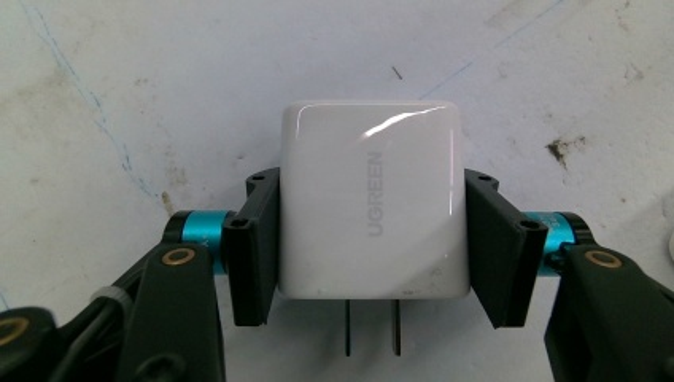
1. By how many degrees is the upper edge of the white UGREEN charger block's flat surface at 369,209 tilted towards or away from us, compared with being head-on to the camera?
away by 2 degrees
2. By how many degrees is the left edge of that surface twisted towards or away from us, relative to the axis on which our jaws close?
away by 1 degree
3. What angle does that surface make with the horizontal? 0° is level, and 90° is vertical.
5 degrees
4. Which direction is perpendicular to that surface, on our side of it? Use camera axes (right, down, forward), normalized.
[-0.02, -0.08, -1.00]
